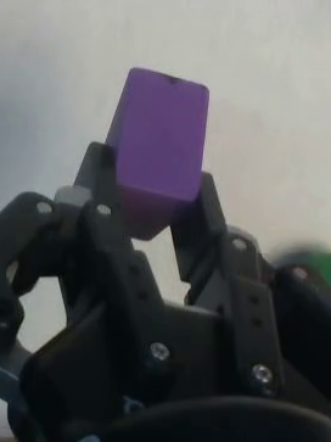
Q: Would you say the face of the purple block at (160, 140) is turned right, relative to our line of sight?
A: Yep.
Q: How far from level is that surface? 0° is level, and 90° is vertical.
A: 52°.
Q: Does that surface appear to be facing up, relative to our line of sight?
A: Yep.
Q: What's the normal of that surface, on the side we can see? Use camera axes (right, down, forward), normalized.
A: [0.26, -0.45, -0.85]
